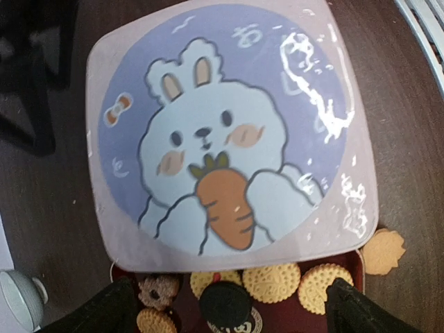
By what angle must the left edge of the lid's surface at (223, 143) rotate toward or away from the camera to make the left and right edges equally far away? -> Turn it toward the camera by 12 degrees.
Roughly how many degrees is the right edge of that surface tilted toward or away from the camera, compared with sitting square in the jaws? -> Toward the camera by 10 degrees.
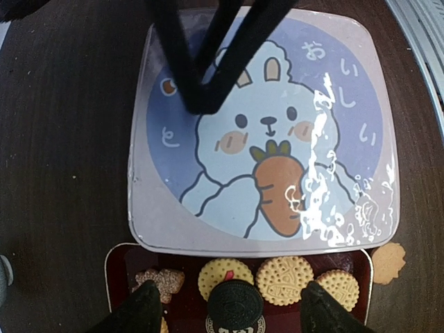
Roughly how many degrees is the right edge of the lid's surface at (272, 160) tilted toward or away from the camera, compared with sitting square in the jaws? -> Toward the camera by 3 degrees.
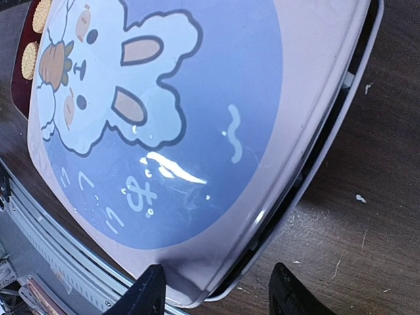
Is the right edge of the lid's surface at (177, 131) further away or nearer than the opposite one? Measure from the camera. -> Nearer.
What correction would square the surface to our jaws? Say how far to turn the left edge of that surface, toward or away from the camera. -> Turn it toward the camera by 21 degrees.
